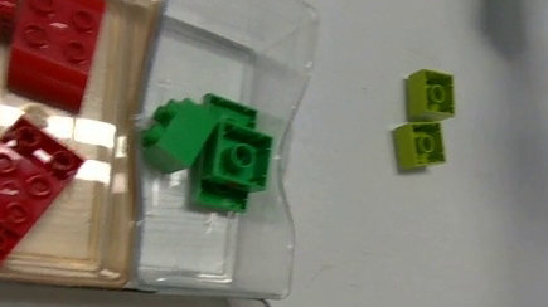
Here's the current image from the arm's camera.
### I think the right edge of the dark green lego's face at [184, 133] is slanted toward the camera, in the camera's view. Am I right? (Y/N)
N

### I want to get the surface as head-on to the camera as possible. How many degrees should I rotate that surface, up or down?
Turn it 12 degrees down.

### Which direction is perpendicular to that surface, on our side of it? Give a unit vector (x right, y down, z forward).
(0.38, -0.17, -0.91)

